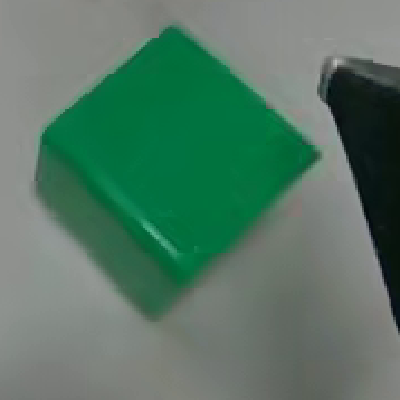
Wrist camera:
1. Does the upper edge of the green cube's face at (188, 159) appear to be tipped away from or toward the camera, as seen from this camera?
away from the camera
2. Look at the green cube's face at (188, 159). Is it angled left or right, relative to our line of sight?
right
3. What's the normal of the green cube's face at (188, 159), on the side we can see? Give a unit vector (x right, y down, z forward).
[0.17, -0.35, -0.92]
